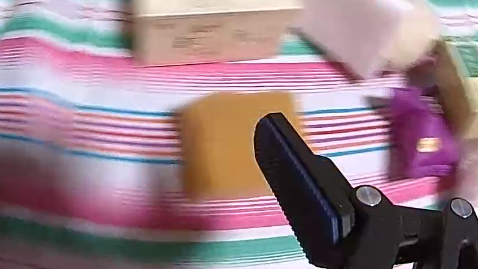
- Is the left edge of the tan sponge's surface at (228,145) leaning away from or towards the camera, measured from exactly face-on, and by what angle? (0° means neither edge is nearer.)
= 12 deg towards the camera
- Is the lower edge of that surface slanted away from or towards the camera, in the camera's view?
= Towards the camera
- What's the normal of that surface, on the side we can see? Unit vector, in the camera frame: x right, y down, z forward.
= (0.22, -0.31, -0.92)
